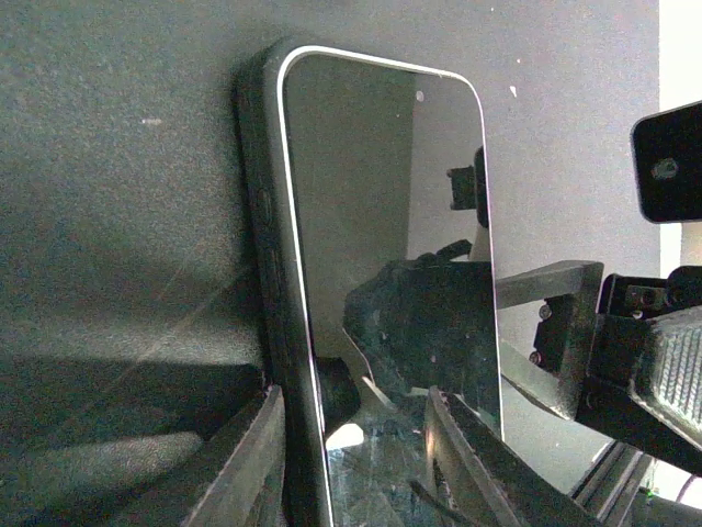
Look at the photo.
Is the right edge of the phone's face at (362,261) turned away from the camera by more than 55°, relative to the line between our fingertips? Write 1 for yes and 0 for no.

0

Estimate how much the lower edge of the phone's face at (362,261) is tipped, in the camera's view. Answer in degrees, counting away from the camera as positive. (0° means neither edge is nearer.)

0

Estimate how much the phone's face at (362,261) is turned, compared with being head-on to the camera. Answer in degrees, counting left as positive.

-42

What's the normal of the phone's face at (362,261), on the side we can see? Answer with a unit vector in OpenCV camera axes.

x=0.66, y=0.01, z=-0.76

